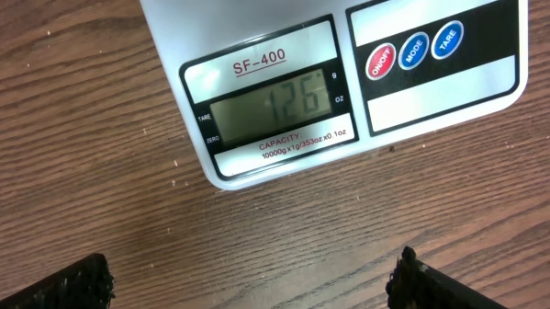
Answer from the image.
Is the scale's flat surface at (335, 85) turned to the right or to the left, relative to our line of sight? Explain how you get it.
Normal (right, down, forward): [0.08, 0.29, -0.96]
Result: Right
